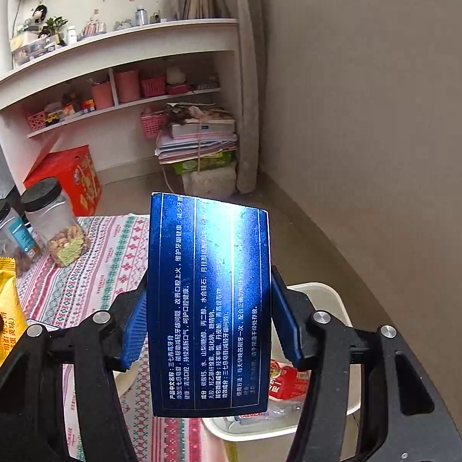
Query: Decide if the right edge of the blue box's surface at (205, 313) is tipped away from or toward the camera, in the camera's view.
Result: away from the camera
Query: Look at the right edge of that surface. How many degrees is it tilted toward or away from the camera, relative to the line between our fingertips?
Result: 10° away from the camera
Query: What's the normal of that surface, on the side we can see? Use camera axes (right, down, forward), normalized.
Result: (0.25, -0.23, -0.94)
